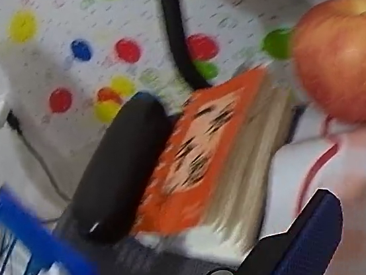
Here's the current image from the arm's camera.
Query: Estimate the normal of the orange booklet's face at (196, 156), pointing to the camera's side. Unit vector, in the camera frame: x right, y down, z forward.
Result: x=-0.70, y=-0.60, z=-0.39
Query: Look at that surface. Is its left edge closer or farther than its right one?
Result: Farther
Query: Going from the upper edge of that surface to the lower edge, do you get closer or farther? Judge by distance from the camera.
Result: Closer
